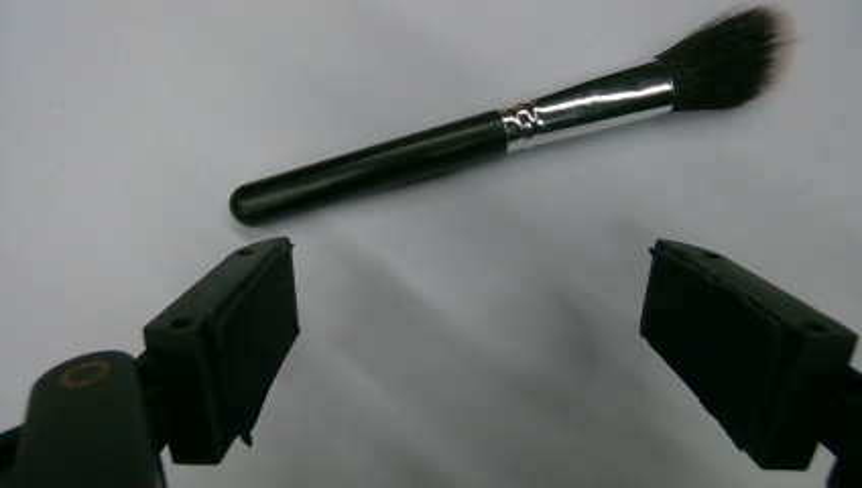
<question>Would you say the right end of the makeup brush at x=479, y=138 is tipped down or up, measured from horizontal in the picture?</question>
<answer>Up</answer>
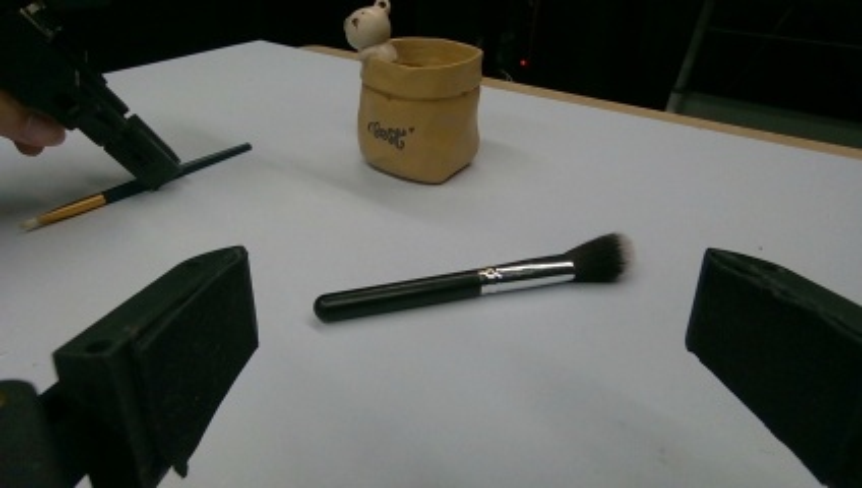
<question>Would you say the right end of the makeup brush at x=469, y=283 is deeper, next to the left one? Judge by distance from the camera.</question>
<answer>Yes</answer>
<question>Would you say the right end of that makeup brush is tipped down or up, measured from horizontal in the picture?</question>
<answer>Up</answer>
